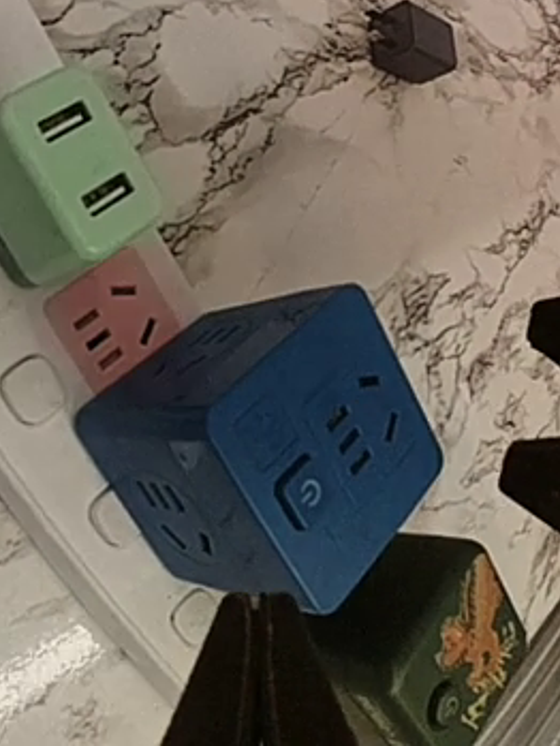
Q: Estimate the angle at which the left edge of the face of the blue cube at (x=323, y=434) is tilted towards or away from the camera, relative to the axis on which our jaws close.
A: Towards by 41 degrees.
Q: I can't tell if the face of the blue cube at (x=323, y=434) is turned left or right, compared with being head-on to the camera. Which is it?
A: Right.
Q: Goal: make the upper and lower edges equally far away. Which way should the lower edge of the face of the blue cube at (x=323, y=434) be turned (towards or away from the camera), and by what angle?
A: Turn it away from the camera by 2 degrees.
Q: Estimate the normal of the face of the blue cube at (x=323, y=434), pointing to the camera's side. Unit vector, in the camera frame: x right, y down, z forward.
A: x=0.67, y=-0.08, z=-0.74
